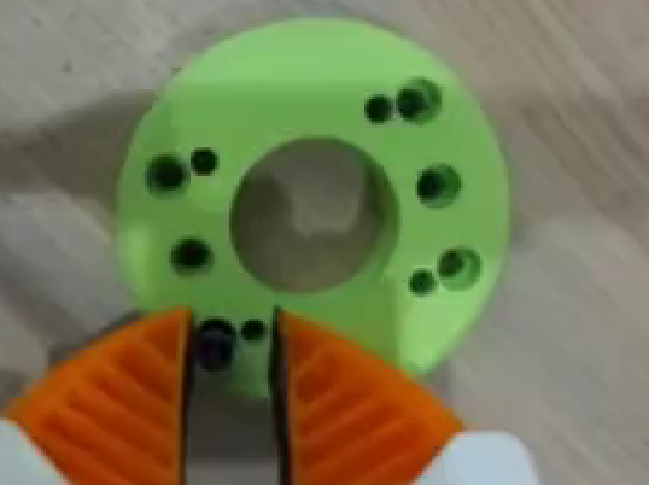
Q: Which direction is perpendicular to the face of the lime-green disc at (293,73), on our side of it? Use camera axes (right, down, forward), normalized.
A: [0.16, 0.11, -0.98]
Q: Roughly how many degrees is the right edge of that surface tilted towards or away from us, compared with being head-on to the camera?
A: Away from us by 7 degrees
